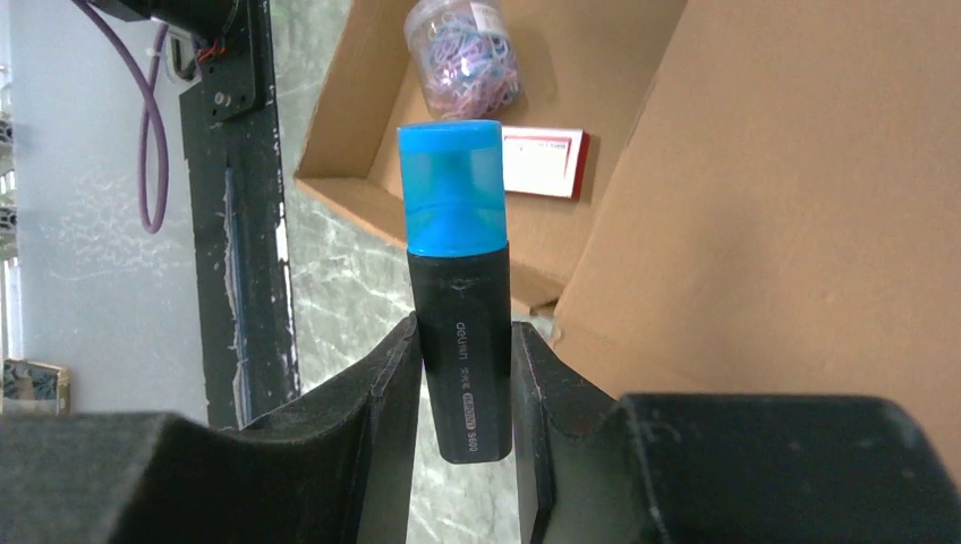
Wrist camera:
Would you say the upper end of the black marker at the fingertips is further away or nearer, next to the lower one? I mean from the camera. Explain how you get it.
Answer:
Ends: upper <448, 122>; lower <472, 463>
Axis, lower to upper (right, down, forward): (-0.05, -0.92, -0.38)
Result: nearer
